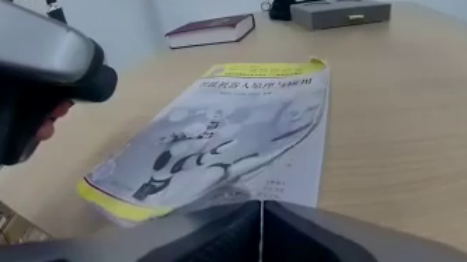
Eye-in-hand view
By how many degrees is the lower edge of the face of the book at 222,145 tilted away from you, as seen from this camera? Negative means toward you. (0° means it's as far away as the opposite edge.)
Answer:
-47
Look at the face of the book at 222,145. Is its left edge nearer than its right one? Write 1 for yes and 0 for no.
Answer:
0
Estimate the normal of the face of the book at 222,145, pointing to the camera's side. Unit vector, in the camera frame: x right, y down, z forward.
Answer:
[-0.21, -0.76, -0.62]
